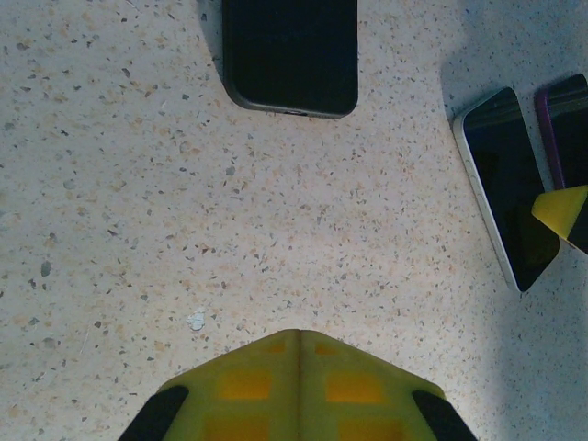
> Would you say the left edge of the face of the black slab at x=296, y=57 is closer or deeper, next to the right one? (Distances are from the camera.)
Closer.
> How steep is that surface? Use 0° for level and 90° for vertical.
2 degrees.
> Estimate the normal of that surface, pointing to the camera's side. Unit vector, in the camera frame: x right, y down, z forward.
x=0.45, y=0.00, z=-0.89
